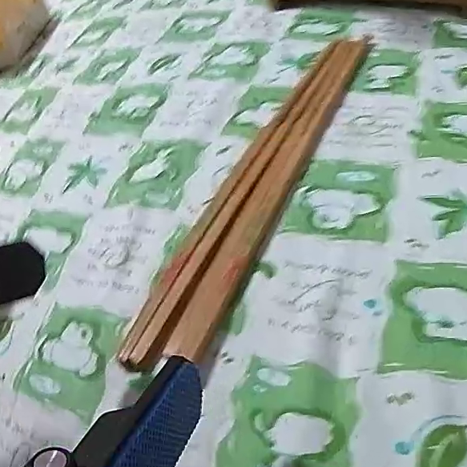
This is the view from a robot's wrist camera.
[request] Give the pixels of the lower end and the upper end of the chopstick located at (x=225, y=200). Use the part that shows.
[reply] (x=124, y=364) and (x=341, y=45)
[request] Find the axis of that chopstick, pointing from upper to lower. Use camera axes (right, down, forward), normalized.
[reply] [-0.48, 0.75, -0.47]
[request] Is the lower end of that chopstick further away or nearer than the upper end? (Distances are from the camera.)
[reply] Nearer.
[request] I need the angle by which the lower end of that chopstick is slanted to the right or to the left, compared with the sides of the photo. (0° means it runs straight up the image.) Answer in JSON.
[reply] {"direction": "left", "degrees": 34}
